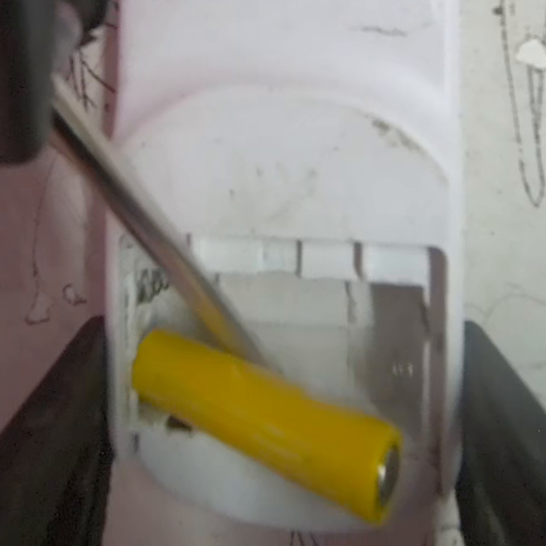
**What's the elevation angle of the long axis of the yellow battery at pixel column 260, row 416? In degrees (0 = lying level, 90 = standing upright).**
17 degrees

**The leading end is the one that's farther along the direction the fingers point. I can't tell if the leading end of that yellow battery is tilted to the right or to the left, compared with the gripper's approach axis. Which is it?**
left

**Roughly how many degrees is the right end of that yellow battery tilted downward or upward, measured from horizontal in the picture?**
down by 28 degrees

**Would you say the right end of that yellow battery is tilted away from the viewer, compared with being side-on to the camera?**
nope

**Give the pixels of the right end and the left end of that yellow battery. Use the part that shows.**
column 396, row 487 and column 137, row 351

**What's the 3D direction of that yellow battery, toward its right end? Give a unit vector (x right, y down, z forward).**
[0.89, 0.32, -0.32]

